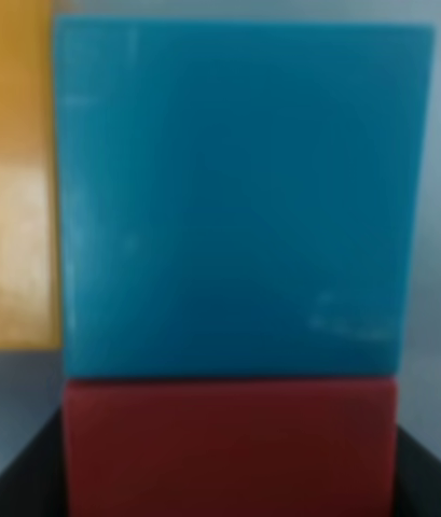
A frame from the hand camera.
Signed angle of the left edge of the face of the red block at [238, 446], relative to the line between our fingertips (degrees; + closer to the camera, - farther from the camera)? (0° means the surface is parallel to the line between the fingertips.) 2
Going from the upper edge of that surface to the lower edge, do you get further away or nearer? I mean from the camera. Further away
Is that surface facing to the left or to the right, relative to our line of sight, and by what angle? To the right by 7 degrees
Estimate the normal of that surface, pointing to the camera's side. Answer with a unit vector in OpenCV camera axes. [0.09, 0.18, -0.98]
